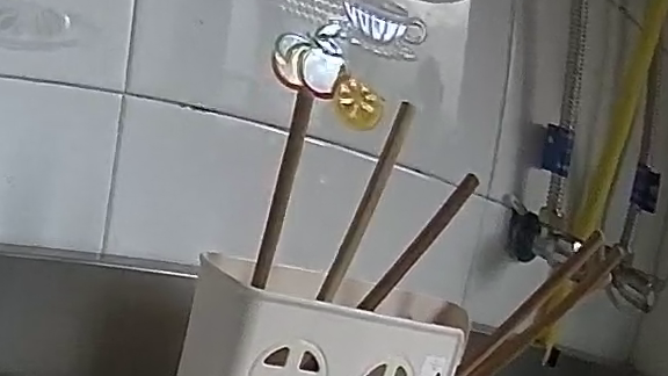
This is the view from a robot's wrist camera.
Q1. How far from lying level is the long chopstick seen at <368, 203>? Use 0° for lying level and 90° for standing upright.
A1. 78°

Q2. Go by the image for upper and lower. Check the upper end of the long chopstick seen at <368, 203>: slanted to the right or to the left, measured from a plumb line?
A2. to the right

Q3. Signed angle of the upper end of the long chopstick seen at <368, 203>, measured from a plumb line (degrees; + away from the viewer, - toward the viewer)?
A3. 5

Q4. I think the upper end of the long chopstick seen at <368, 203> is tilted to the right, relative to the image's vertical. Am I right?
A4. yes

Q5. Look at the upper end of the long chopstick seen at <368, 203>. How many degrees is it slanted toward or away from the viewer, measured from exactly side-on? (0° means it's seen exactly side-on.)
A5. away from the viewer by 2°

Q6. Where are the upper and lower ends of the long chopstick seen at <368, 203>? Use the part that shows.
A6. <409, 102> and <322, 302>

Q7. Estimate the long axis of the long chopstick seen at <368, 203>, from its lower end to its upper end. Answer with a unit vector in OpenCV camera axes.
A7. (0.43, -0.90, 0.04)

